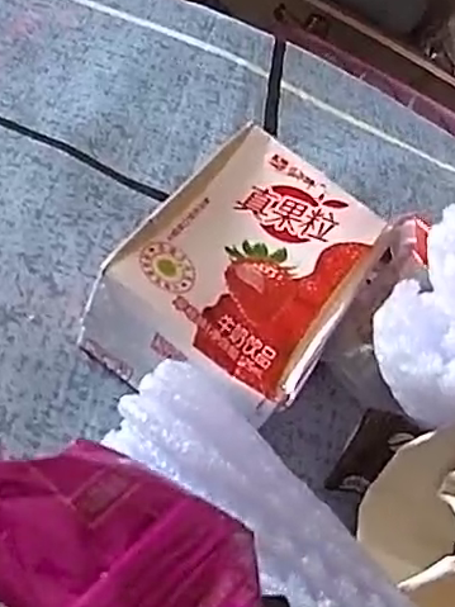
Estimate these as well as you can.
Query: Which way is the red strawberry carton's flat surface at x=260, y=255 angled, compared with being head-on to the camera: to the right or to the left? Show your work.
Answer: Normal (right, down, forward): (0.33, -0.44, -0.84)
Result: To the right.
